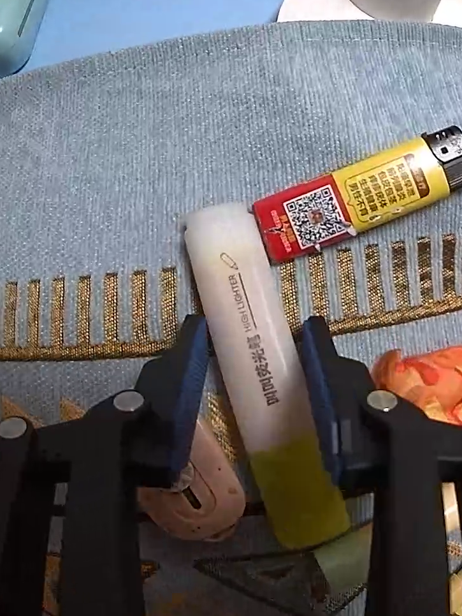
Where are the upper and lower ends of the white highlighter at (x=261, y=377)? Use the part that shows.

(x=218, y=204) and (x=307, y=547)

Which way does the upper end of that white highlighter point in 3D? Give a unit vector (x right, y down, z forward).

(-0.23, -0.96, 0.16)

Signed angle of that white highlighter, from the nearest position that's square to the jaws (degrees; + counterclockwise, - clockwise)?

17

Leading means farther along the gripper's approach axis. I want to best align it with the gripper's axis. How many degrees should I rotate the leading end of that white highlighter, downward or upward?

turn it down by 54 deg

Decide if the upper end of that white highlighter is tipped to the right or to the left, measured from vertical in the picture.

left

